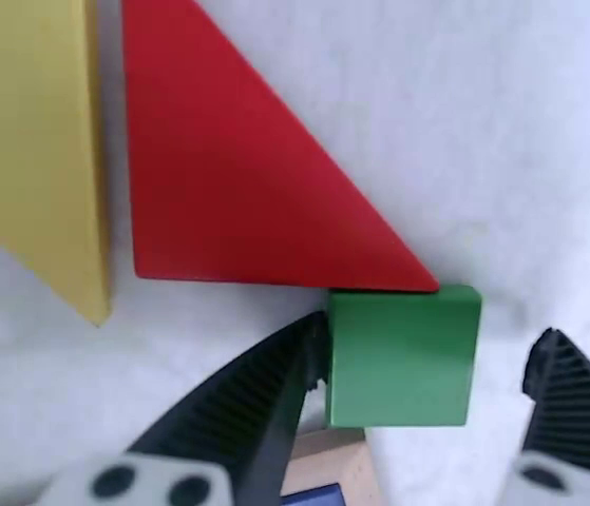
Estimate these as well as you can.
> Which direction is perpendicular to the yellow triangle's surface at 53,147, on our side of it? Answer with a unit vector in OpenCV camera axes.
x=0.01, y=0.26, z=-0.97
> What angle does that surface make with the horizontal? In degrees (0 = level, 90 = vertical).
3 degrees
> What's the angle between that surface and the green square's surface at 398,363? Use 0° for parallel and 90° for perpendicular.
3 degrees
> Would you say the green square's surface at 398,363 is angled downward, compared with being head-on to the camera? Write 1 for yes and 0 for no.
1
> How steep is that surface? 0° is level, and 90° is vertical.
3 degrees
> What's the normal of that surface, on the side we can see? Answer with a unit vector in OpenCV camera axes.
x=-0.03, y=0.27, z=-0.96
